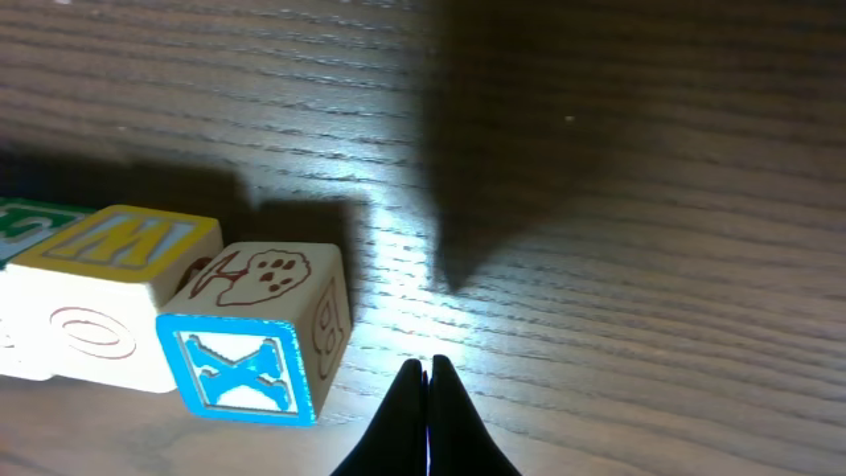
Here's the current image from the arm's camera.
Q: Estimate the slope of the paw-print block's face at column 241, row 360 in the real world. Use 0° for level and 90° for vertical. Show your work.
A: Normal (right, down, forward): [-0.08, 0.45, -0.89]
Up: [-0.12, 0.46, -0.88]
Result: 2 deg
